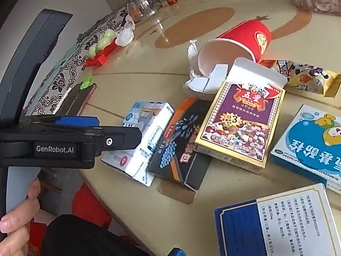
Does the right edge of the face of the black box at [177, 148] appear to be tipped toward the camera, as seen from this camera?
yep

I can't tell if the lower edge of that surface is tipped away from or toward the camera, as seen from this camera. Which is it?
toward

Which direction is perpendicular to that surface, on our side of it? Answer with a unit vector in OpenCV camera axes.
[-0.54, -0.53, -0.65]

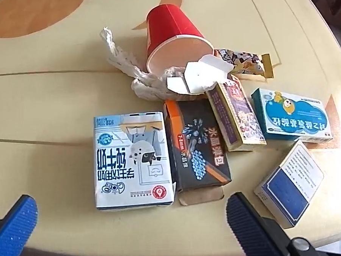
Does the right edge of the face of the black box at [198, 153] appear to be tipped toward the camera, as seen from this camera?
nope

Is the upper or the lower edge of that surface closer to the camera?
lower

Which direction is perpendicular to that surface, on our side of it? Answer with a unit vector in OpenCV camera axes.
[0.17, -0.37, -0.91]

